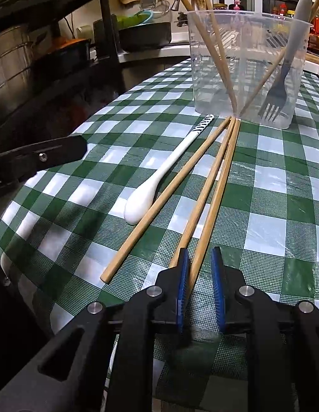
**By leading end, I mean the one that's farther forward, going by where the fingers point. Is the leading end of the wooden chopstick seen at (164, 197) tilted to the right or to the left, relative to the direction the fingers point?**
to the right

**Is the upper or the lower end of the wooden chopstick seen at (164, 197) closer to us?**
the lower end

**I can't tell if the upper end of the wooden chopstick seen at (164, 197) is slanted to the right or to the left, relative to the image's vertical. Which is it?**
to the right

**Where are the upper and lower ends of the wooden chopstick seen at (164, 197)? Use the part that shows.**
(230, 116) and (103, 281)

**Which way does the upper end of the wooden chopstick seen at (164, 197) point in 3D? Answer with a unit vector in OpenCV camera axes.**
(0.55, -0.72, 0.43)

